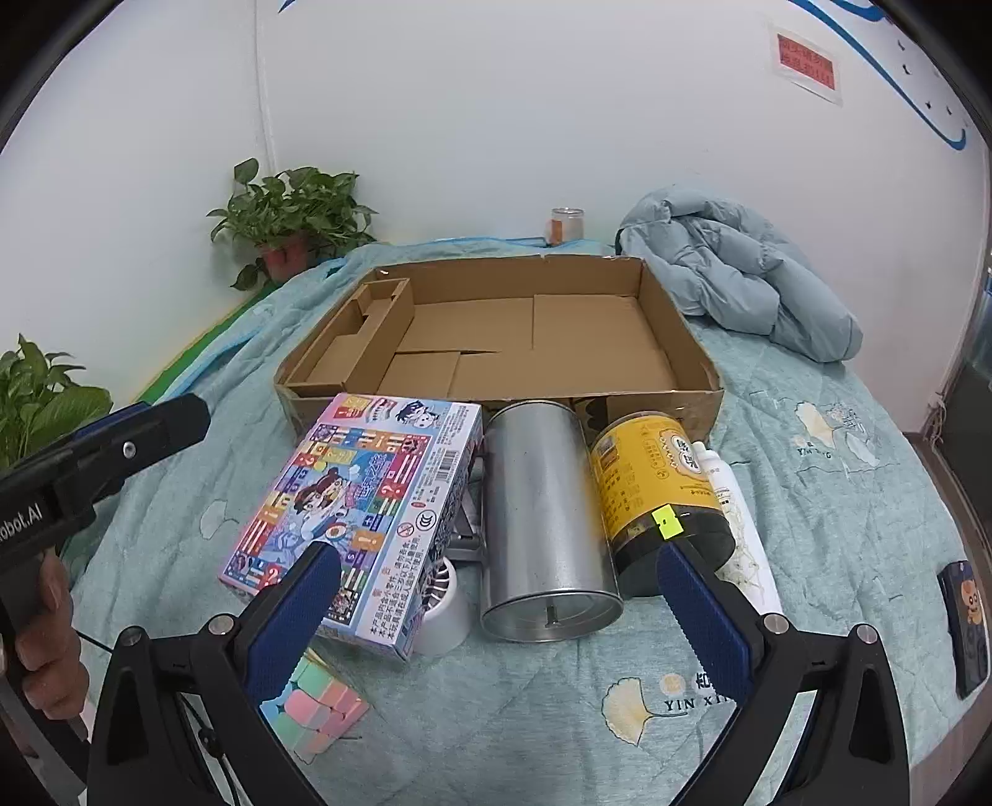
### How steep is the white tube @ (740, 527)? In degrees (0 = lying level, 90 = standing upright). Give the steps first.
Ends: upper (705, 437); lower (765, 620)
Axis, lower to upper (right, down, forward): [0.07, -0.62, 0.78]
Up: [-0.07, -0.77, -0.63]
Result: 1 deg

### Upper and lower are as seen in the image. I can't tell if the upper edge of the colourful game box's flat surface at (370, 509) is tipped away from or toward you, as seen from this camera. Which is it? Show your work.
Normal (right, down, forward): [-0.04, -0.79, -0.61]
Result: away

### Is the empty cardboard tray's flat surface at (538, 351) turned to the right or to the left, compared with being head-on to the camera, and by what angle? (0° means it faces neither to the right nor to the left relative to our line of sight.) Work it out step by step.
Normal (right, down, forward): [-0.09, -0.77, -0.63]
Result: 2 deg left

